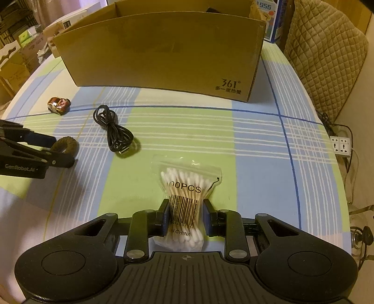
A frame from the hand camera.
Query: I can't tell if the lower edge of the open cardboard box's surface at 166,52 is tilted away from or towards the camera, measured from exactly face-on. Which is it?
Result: Away
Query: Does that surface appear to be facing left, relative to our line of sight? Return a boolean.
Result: True
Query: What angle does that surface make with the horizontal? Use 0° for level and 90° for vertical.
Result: 88°
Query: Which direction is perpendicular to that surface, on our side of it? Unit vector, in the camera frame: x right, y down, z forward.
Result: x=-0.25, y=0.84, z=-0.47
